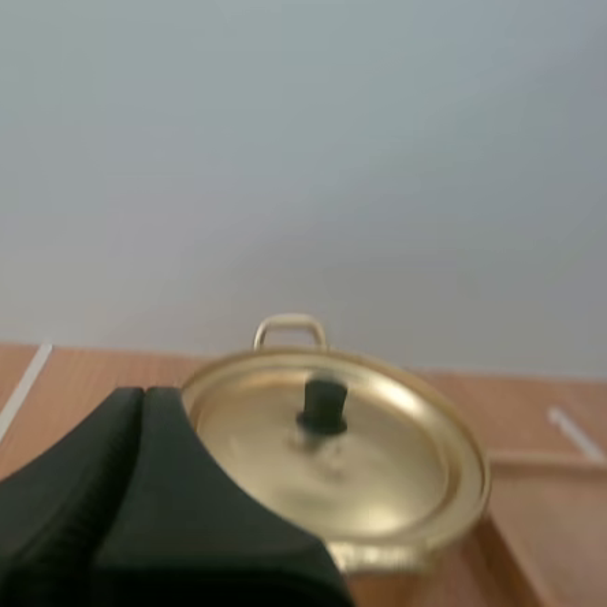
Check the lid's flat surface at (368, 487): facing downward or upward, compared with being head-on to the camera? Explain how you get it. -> Normal (right, down, forward): (0.14, -0.91, -0.39)
Result: up
